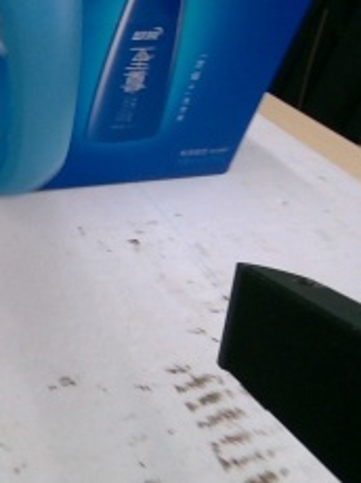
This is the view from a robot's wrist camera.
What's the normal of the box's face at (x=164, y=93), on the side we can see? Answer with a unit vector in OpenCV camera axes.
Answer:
(0.48, 0.64, -0.60)
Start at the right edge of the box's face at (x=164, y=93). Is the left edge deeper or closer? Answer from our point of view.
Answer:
closer
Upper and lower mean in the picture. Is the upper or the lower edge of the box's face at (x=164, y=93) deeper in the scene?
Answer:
the lower edge
